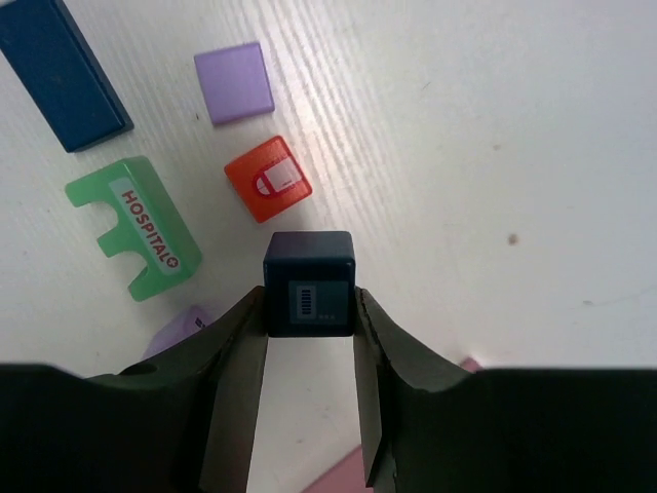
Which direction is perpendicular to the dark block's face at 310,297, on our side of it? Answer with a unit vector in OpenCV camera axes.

(0.03, 0.34, -0.94)

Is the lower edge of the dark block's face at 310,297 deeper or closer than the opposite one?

deeper

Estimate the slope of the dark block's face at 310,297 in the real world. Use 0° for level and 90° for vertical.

9°

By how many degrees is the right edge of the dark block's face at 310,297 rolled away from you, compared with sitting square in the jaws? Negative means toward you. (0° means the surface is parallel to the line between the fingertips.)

2

